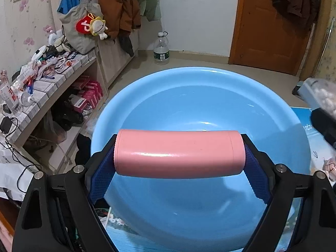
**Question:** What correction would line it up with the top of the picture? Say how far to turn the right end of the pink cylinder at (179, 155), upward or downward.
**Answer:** 0 degrees

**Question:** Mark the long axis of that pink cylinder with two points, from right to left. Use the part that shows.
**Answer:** (245, 152) and (114, 151)

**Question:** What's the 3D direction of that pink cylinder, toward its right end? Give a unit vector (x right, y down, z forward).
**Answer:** (1.00, 0.03, 0.00)

